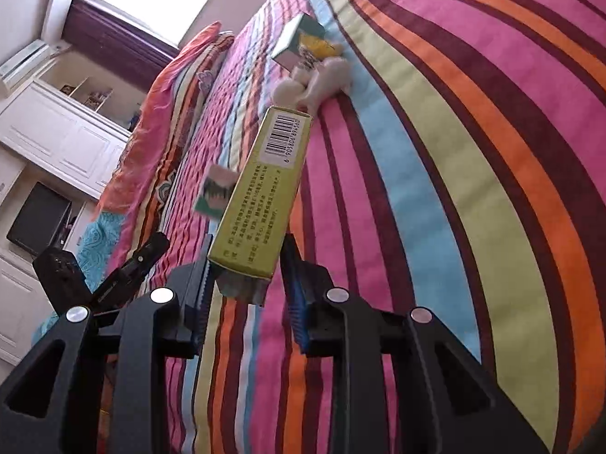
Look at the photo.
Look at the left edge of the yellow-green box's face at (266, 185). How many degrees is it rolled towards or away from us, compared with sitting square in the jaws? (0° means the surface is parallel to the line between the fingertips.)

Away from us by 6°.

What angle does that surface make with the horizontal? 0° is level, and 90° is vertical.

49°.

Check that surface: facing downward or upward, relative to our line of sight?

Upward.

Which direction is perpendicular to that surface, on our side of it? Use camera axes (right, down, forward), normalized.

x=0.06, y=-0.44, z=-0.90

